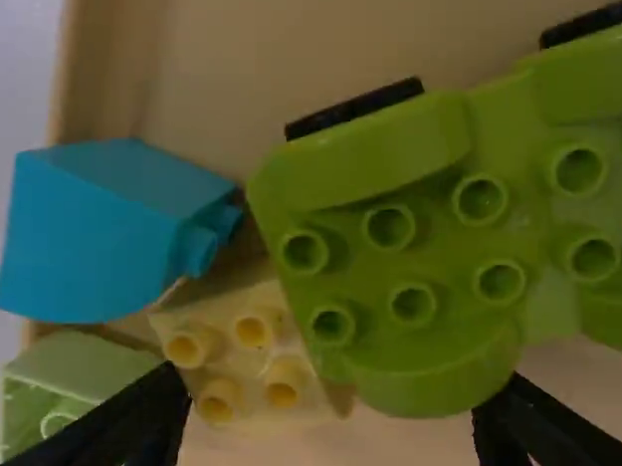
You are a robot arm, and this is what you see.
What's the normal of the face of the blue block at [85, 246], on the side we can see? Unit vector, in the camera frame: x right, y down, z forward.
(-0.10, 0.29, -0.95)
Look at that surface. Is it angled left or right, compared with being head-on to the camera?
left
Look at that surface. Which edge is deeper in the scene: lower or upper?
lower
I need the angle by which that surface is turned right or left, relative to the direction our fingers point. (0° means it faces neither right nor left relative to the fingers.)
3 degrees left
